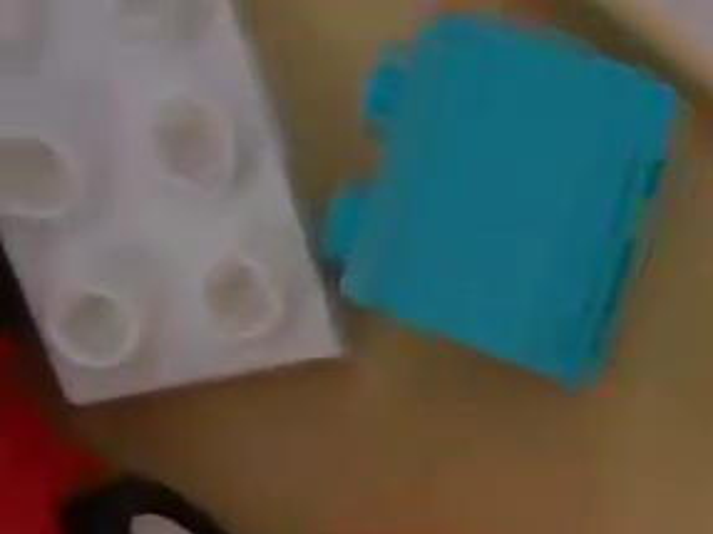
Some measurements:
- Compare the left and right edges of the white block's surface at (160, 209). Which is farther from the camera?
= Left.
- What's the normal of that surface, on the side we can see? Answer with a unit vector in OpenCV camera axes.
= x=-0.25, y=-0.01, z=-0.97
